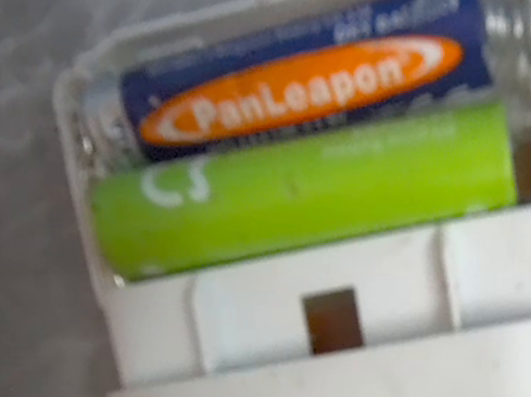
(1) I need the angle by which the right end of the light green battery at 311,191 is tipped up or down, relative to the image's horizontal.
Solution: 12 degrees up.
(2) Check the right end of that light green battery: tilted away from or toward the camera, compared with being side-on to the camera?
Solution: Toward the camera.
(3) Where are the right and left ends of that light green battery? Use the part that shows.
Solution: 512,149 and 96,237
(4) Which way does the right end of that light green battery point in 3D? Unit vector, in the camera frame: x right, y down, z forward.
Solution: x=0.93, y=-0.22, z=-0.29
